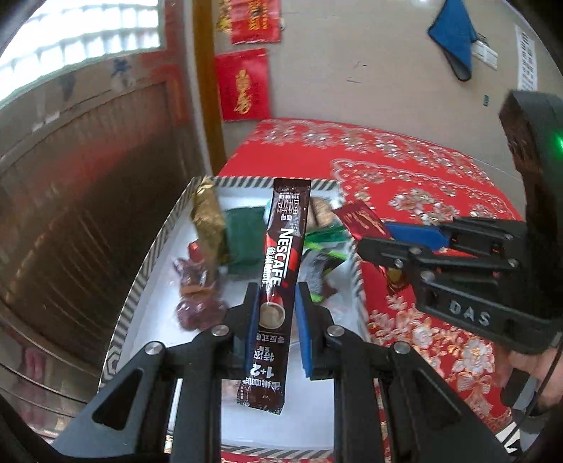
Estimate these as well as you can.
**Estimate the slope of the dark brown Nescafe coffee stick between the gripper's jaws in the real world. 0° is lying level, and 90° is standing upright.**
16°.

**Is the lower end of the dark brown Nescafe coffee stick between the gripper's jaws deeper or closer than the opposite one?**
Closer.

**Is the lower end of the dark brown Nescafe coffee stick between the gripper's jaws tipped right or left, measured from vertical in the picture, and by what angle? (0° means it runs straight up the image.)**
Left by 7°.

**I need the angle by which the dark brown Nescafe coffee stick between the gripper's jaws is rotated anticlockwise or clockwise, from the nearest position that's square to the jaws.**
Clockwise by 10°.

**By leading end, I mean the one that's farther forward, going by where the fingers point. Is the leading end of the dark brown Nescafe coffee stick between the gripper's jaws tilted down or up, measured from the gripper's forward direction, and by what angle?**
Up by 46°.

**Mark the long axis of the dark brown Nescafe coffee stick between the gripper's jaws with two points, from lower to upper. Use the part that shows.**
column 262, row 412 and column 292, row 177

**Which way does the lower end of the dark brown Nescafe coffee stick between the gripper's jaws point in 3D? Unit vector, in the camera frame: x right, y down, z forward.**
(-0.12, 0.86, -0.49)

